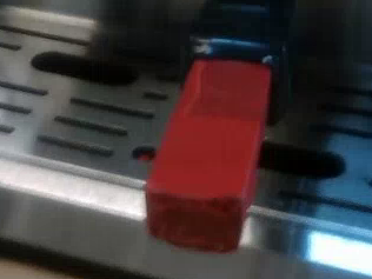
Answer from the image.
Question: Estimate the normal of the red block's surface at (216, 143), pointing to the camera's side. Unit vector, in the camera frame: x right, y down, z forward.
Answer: [-0.02, -0.77, -0.63]

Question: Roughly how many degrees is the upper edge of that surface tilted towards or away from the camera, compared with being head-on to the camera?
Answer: 50° away

